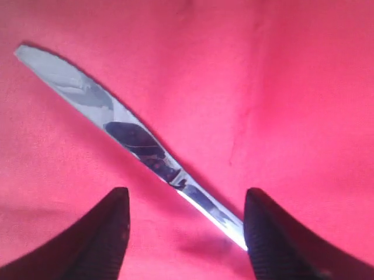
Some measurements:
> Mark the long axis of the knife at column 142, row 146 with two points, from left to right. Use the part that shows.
column 25, row 40 and column 250, row 244
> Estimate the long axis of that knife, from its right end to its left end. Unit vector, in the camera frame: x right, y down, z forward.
(-0.73, -0.67, -0.10)
